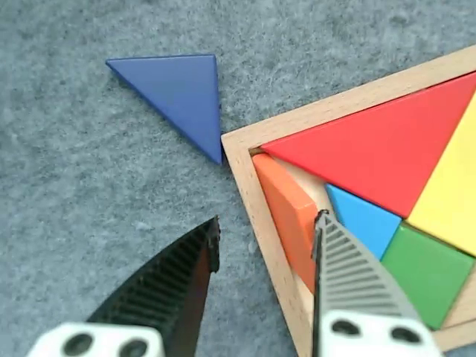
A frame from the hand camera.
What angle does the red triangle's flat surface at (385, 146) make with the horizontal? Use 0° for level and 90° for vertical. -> 1 degree
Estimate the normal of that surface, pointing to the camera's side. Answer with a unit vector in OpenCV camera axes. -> [-0.05, 0.05, -1.00]
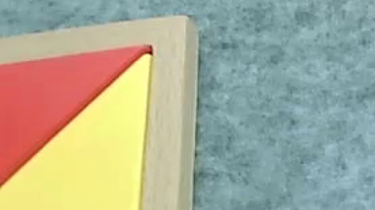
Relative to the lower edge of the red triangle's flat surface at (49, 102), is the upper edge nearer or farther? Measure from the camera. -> farther
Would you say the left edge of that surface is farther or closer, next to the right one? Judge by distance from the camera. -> farther
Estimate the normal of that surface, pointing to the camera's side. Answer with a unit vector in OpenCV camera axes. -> [-0.40, -0.46, -0.79]
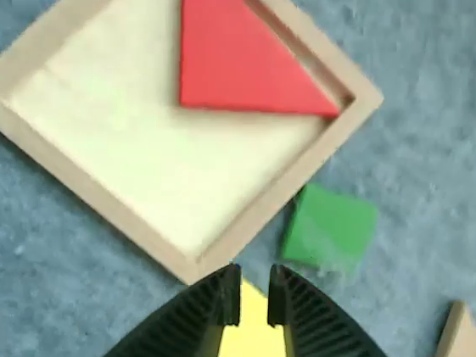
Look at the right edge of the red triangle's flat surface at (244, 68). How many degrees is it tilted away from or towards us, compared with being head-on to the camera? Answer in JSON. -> {"direction": "away", "degrees": 8}
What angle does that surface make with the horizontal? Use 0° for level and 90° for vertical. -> 2 degrees
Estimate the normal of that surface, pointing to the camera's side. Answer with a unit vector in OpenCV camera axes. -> [0.11, -0.01, -0.99]
